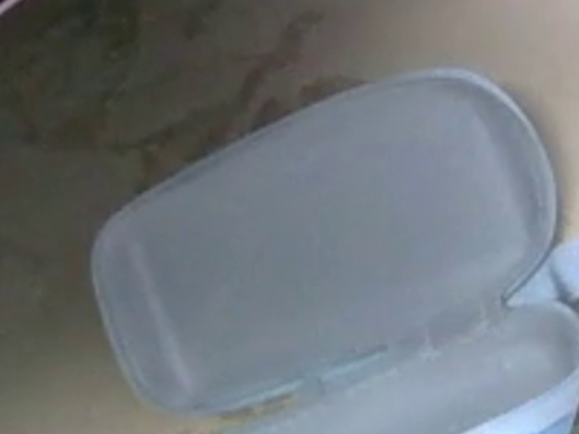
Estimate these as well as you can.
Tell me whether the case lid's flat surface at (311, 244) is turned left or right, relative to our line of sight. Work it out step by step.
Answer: Normal (right, down, forward): x=-0.35, y=0.21, z=-0.91
Result: left
